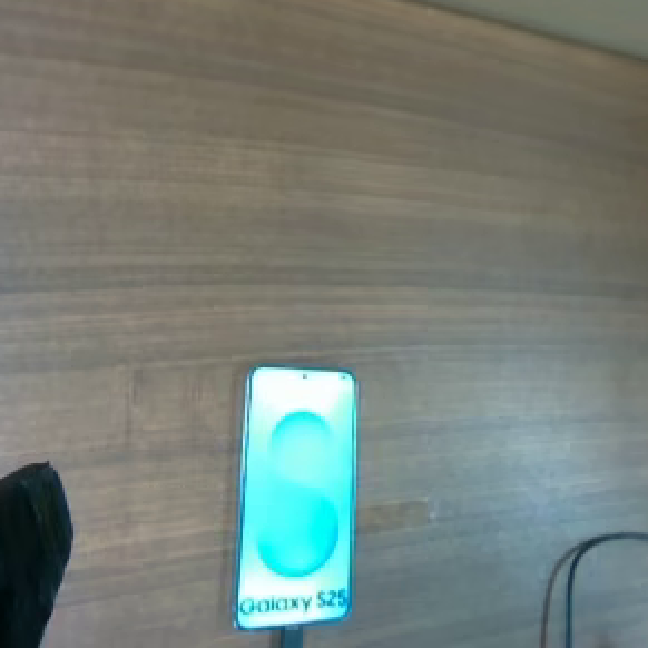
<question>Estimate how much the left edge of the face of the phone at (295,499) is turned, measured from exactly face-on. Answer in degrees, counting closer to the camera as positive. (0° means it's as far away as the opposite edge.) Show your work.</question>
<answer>Normal (right, down, forward): [0.35, -0.15, -0.92]
Result: 19</answer>
